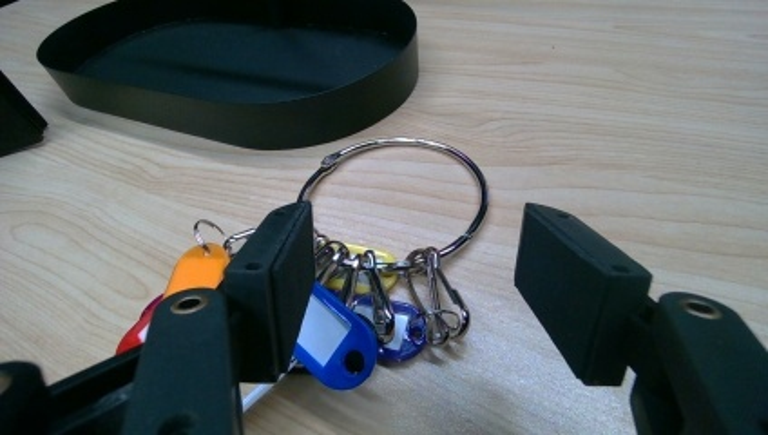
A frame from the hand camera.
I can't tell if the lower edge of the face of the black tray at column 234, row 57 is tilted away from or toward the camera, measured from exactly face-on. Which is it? Toward the camera.
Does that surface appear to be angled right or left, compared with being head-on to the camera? Left.
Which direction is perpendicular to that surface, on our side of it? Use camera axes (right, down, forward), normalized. (-0.11, -0.65, -0.75)
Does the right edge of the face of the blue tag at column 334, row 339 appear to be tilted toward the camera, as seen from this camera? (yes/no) Yes.
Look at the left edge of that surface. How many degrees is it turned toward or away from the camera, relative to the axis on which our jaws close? Away from the camera by 12°.
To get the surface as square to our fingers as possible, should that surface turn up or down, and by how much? Turn it down by 36°.
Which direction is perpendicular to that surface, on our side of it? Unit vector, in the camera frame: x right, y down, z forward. (-0.20, -0.31, -0.93)
